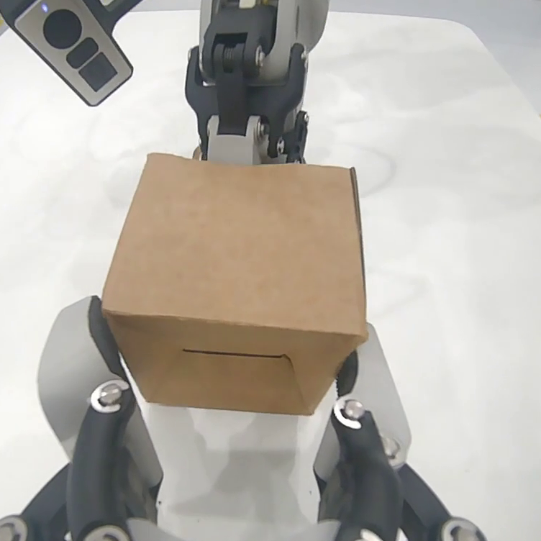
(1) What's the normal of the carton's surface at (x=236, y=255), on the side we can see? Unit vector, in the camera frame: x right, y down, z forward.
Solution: (0.11, -0.59, -0.80)
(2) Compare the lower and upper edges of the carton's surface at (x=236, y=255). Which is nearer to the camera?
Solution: the lower edge
